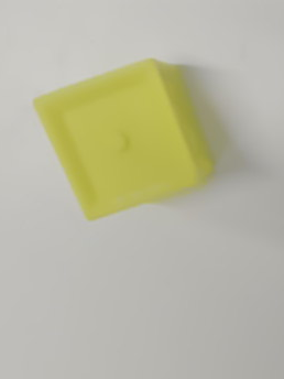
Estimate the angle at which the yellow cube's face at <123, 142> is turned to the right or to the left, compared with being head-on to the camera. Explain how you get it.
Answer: Normal (right, down, forward): [-0.27, 0.15, -0.95]
Result: To the left by 17°
